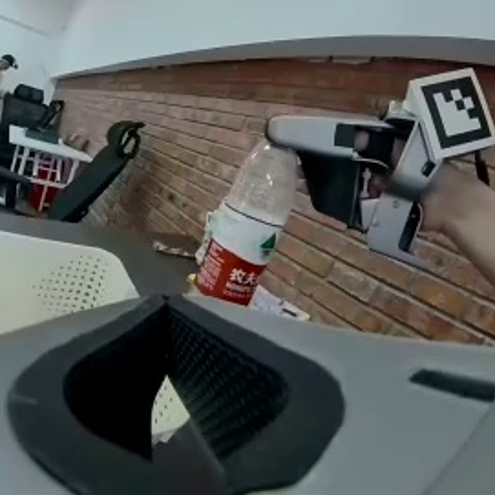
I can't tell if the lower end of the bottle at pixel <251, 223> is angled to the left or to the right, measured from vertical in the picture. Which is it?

left

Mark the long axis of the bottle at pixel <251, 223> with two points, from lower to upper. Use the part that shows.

<218, 301> and <279, 146>

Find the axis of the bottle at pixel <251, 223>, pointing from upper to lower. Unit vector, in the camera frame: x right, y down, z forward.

x=-0.38, y=0.91, z=0.19

